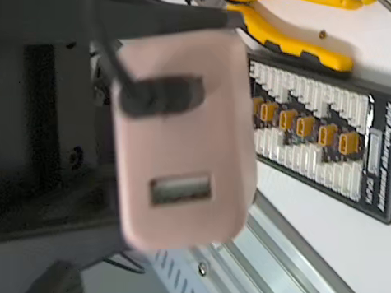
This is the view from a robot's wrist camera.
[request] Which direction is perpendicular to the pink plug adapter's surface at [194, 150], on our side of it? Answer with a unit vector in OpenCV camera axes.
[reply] (-0.09, 0.18, -0.98)
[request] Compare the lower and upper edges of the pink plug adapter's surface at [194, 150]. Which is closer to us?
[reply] upper
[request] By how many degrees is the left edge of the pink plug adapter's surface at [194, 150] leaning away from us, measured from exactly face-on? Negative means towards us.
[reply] 6
